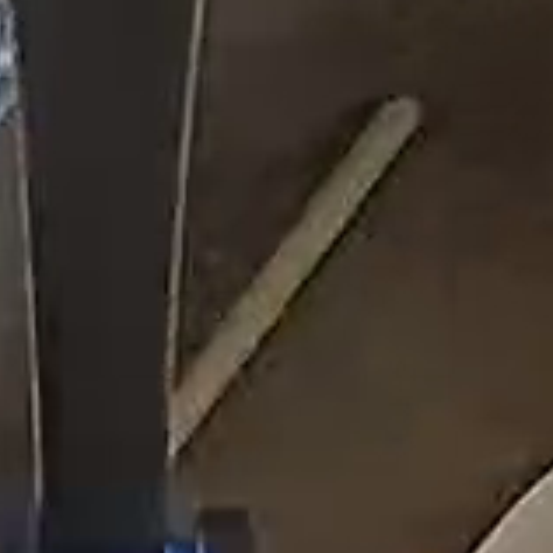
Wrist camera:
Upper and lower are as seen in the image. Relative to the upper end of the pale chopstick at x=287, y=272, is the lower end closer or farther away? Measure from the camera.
closer
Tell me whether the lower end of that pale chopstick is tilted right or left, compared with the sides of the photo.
left
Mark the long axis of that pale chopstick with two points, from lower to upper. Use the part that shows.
x=163, y=445 and x=409, y=98
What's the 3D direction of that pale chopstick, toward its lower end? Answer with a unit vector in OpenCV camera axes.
(-0.52, 0.74, -0.43)
